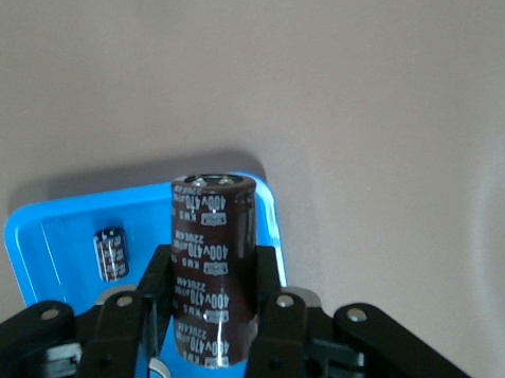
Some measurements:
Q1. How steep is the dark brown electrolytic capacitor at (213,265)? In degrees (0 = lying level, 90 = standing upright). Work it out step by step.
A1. Ends: upper (214,174); lower (212,367)
Axis, lower to upper (right, down, forward): (0.02, -0.99, -0.17)
Up: (0.07, 0.38, -0.92)
Result: 13°

